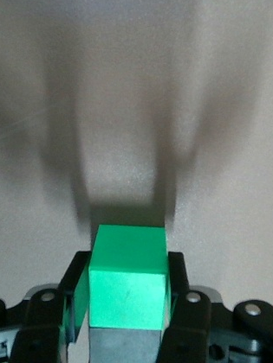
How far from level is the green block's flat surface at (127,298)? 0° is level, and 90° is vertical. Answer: 8°
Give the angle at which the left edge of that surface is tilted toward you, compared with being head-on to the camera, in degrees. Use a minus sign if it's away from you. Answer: -4
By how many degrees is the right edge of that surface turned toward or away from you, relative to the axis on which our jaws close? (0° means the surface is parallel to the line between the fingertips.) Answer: 0°
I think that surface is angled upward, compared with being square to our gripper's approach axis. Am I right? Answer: no
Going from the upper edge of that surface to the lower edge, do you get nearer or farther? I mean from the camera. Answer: farther
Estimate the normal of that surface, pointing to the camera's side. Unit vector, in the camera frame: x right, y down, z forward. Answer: (-0.04, 0.33, -0.94)
